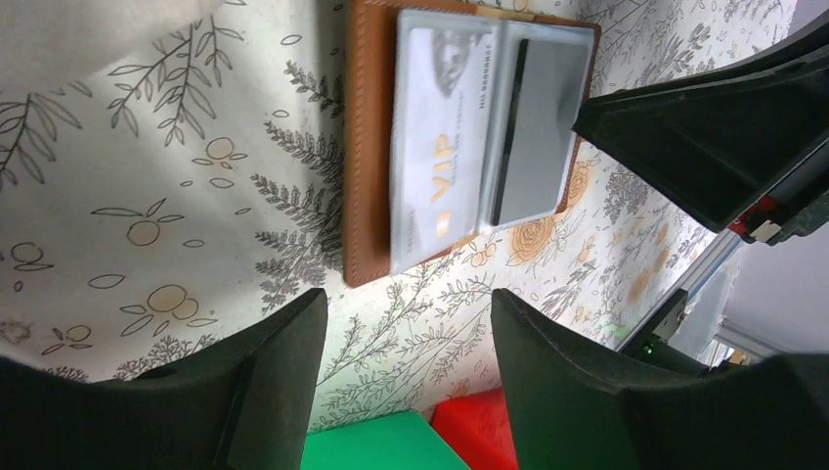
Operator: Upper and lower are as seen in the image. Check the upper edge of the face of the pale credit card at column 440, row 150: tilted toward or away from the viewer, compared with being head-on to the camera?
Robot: Toward the viewer.
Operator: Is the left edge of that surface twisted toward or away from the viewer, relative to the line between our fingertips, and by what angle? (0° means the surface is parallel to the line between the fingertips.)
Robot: Toward the viewer by 46°.
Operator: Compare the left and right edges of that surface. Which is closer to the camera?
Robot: The left edge.
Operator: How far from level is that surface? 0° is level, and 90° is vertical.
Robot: 9°.
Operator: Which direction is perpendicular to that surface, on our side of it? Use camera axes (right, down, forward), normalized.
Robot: [0.71, 0.33, -0.62]
